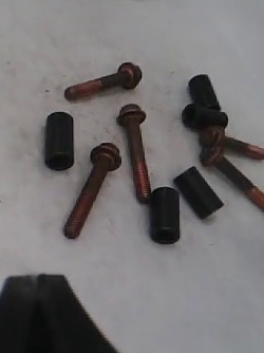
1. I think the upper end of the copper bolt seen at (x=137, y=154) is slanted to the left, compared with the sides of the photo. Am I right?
Yes
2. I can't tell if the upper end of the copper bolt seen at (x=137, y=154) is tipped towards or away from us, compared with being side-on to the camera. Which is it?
Away from us
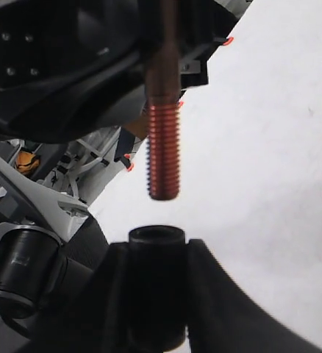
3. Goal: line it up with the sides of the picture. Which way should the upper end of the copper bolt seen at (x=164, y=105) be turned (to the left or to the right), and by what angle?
Turn it 2° to the left
